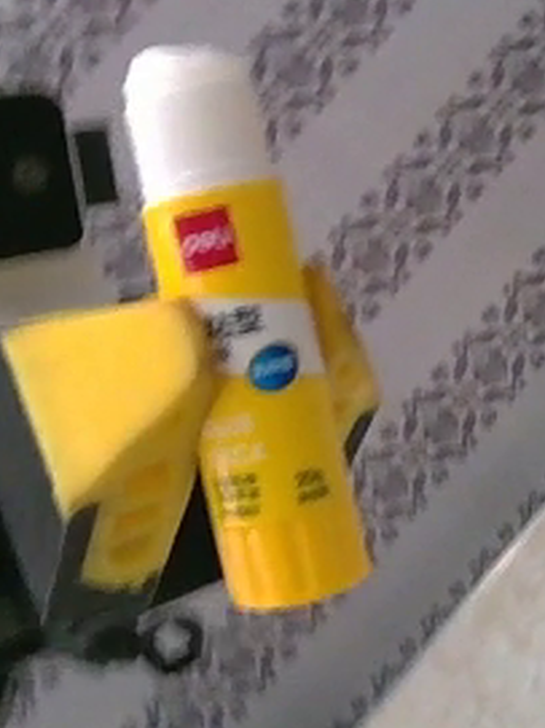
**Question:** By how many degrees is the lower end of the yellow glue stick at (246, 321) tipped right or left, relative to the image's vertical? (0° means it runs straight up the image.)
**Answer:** Right by 12°.

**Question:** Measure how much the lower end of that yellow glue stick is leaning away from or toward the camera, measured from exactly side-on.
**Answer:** 0°.

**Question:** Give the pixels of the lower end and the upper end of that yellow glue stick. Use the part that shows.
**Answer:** (308, 603) and (184, 42)

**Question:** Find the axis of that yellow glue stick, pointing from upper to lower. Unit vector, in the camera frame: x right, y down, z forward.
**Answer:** x=0.22, y=0.98, z=0.04

